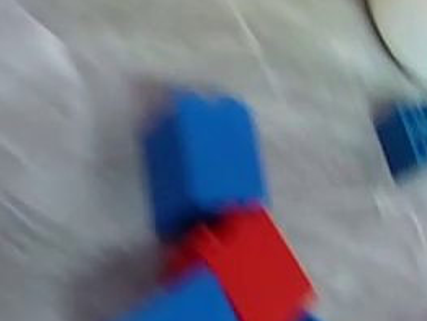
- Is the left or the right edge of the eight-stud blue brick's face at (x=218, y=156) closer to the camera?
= the left edge
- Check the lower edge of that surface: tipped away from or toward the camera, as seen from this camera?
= toward the camera
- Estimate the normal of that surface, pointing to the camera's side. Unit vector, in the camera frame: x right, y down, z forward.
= x=0.51, y=-0.37, z=-0.78
